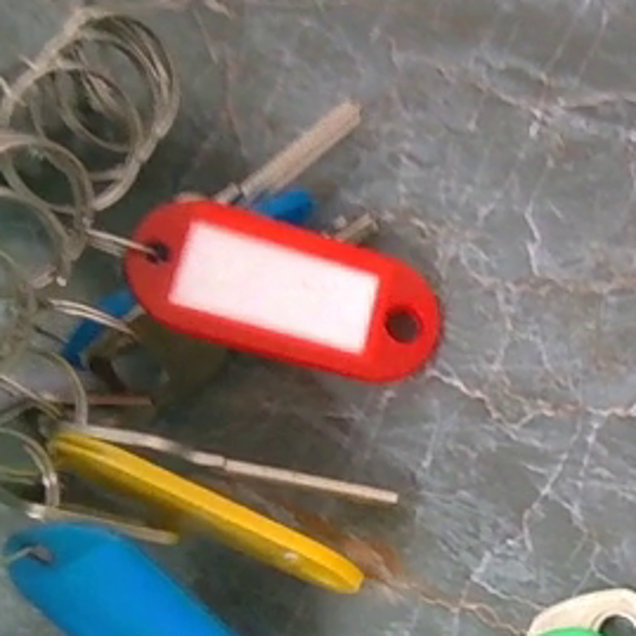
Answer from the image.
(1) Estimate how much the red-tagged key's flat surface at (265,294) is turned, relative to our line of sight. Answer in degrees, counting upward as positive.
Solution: 7
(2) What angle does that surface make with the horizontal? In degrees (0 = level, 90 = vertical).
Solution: 29 deg
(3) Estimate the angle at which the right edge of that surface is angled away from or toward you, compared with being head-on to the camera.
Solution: 7 deg toward
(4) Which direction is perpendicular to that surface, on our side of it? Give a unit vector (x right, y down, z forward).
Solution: x=-0.08, y=-0.09, z=-0.99
